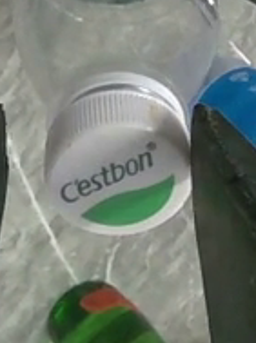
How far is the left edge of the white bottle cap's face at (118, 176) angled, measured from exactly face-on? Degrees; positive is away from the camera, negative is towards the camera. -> -3
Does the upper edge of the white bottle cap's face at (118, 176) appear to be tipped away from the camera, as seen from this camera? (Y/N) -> N
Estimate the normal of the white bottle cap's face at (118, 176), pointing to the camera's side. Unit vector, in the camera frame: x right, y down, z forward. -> [0.05, 0.60, -0.80]
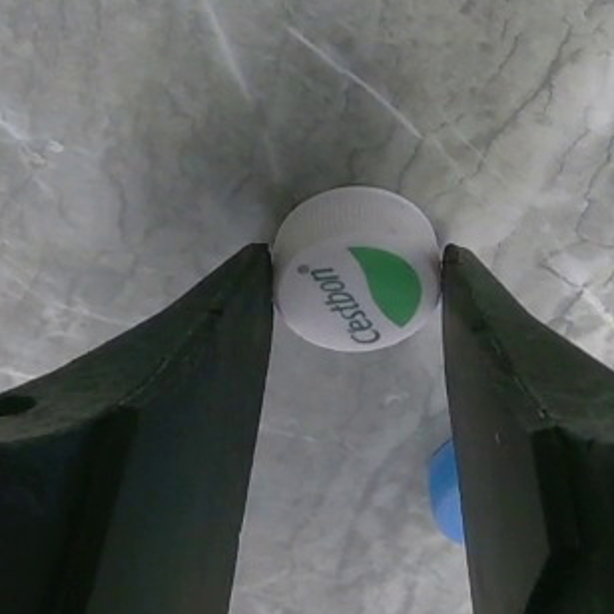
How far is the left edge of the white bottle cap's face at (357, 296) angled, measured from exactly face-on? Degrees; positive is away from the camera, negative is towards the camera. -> 1
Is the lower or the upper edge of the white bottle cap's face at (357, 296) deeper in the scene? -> lower
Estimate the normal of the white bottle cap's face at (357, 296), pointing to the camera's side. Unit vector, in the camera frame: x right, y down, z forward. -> [-0.06, 0.67, -0.74]
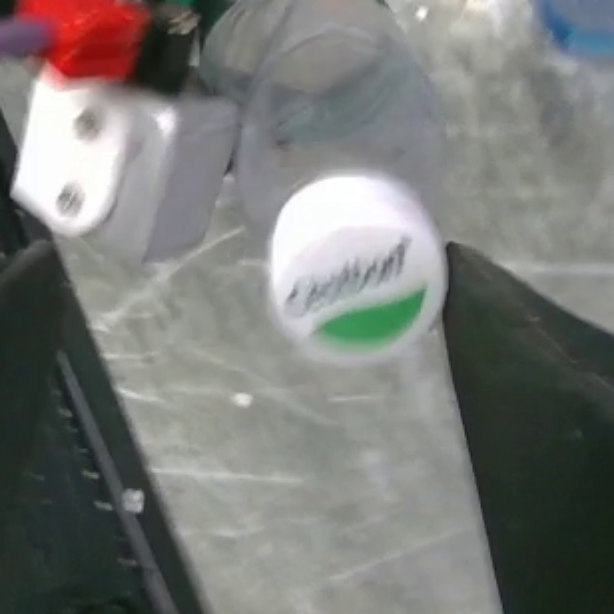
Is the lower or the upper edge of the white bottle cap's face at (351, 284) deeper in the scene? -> lower
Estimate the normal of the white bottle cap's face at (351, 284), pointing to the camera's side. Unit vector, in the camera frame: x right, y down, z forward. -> [-0.04, 0.45, -0.89]
